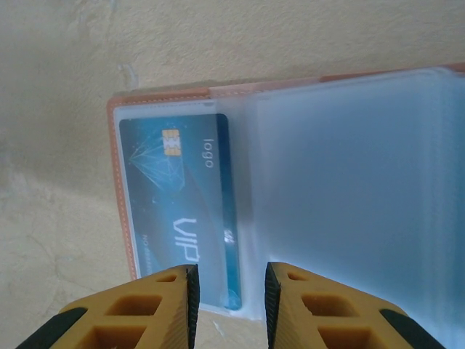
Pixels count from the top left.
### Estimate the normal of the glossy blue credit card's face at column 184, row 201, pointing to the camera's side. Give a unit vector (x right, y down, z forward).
(-0.43, 0.22, -0.88)

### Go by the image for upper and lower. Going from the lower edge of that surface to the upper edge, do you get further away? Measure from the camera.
Nope.

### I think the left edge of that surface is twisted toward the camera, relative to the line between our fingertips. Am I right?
Nope.

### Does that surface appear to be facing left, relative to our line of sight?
Yep.

